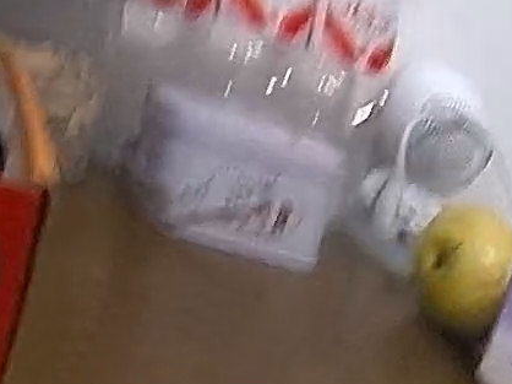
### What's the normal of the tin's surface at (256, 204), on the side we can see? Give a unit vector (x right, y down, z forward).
(0.41, 0.22, -0.88)

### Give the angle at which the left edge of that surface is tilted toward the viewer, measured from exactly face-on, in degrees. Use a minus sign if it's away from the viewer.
25

